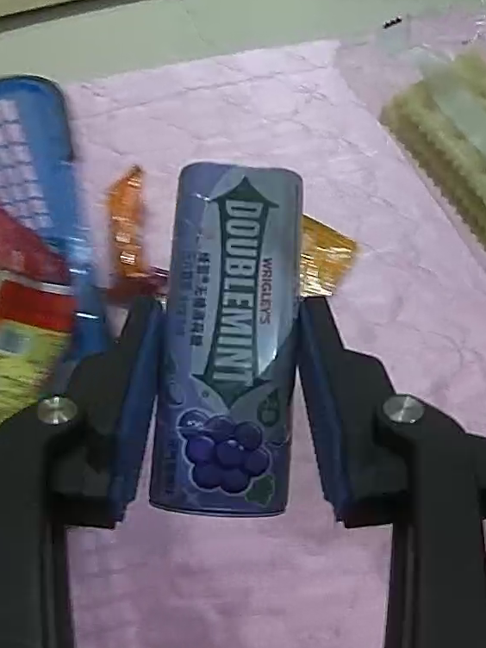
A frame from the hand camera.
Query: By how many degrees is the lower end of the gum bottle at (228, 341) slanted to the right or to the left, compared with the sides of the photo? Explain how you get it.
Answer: Ends: lower (214, 516); upper (242, 163)
Result: to the left by 4°
